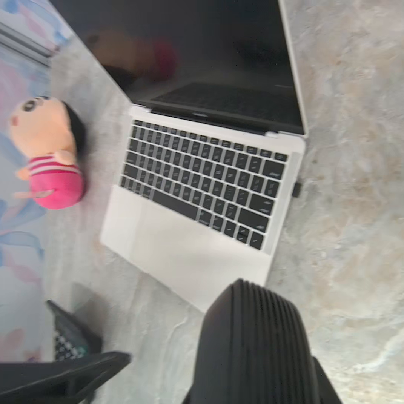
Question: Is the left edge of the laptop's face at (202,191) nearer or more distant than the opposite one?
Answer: more distant

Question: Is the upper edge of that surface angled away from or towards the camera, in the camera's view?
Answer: away

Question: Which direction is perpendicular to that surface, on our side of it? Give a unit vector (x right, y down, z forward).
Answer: [-0.66, -0.12, -0.74]

